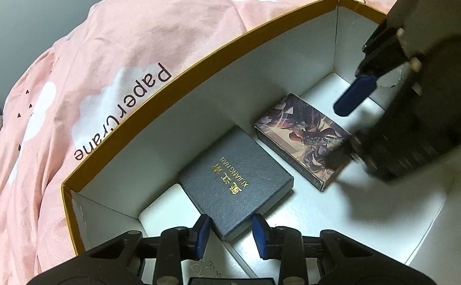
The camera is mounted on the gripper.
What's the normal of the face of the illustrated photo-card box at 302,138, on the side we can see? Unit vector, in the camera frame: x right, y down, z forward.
(-0.29, -0.45, -0.85)

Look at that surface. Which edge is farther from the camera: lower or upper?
The upper edge.

